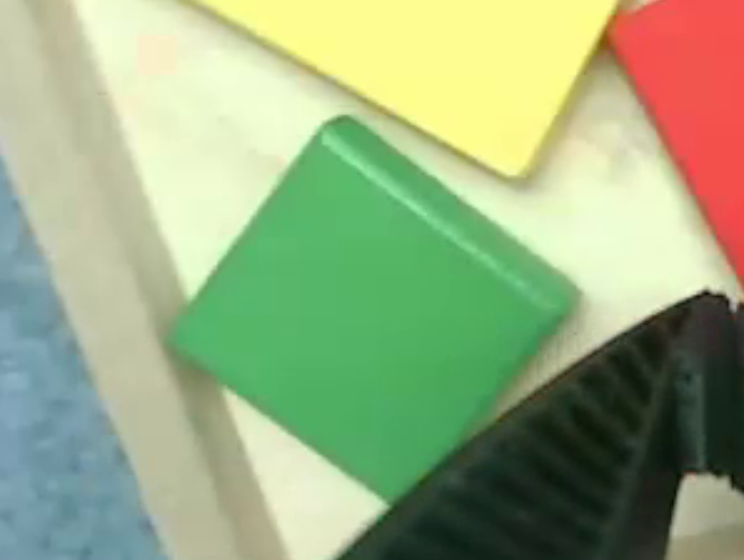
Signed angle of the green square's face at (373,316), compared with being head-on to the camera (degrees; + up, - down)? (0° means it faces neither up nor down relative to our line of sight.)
-23
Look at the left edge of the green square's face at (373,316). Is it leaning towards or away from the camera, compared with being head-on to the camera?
Away
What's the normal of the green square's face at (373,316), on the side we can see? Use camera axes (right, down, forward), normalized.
x=-0.39, y=0.33, z=-0.86
